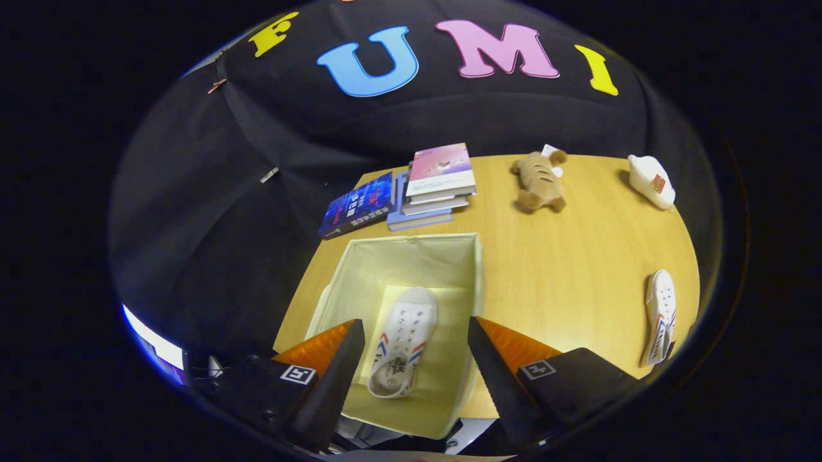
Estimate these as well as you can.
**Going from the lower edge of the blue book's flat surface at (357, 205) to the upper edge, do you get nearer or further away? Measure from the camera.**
Further away.

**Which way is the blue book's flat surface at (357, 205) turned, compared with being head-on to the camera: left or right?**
Left.

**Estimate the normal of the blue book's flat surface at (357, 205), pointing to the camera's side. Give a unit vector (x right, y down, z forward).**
[-0.49, -0.58, -0.65]

